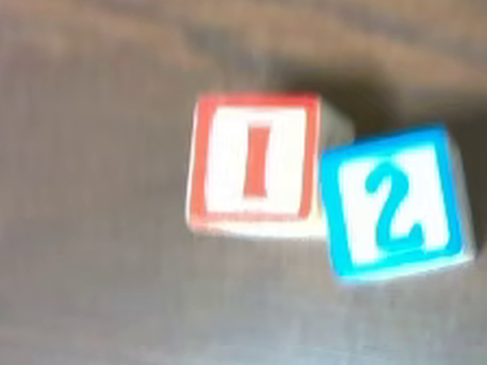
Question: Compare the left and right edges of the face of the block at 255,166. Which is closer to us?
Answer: Right.

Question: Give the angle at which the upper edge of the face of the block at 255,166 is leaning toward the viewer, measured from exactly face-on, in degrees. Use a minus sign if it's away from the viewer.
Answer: -11

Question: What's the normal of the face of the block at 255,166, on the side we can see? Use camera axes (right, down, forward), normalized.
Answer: (-0.41, -0.15, -0.90)

